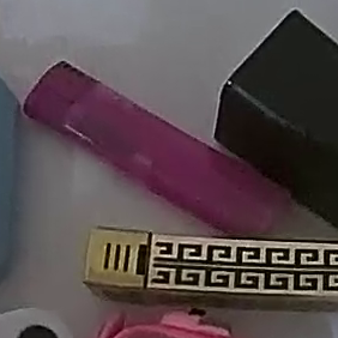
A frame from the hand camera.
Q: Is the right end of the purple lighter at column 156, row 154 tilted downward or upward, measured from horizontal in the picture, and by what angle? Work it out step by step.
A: Ends: right column 277, row 224; left column 36, row 81
Result: down by 31°
